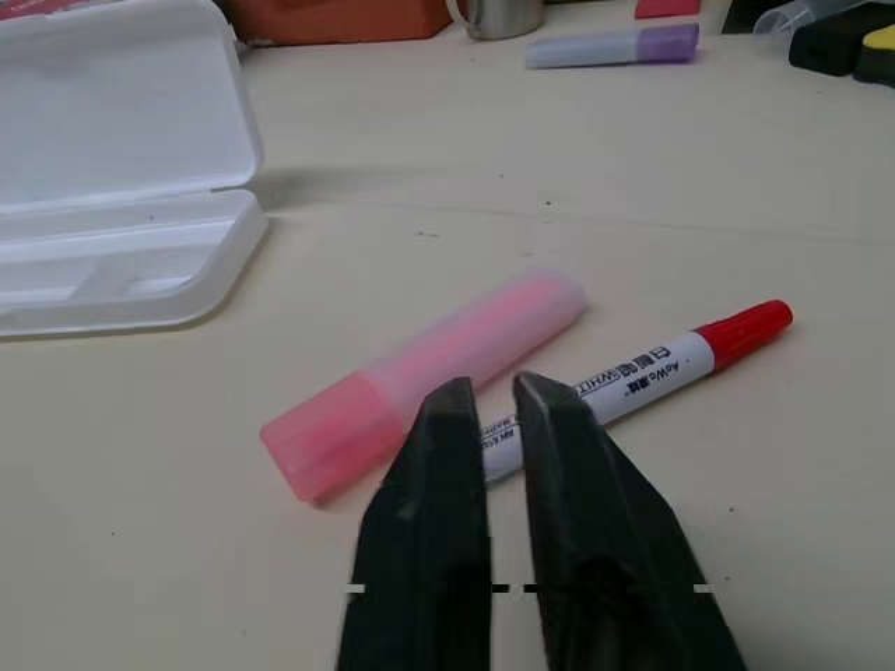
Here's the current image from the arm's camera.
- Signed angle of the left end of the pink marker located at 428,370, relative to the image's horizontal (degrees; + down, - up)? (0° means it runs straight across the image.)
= 34
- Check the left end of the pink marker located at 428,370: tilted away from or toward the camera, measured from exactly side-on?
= Toward
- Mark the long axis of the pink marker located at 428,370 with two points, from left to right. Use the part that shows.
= 279,469 and 572,273
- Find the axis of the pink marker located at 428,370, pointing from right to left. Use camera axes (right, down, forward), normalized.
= [-0.77, 0.50, -0.41]
